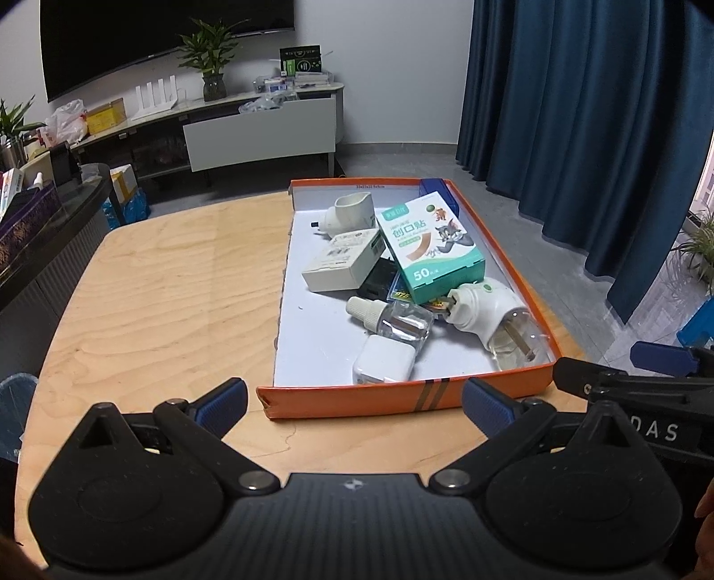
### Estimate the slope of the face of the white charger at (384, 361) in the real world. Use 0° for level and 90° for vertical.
2°

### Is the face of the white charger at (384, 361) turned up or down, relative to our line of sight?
Up

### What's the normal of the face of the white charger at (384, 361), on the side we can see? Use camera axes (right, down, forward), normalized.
x=-0.02, y=-0.76, z=-0.65

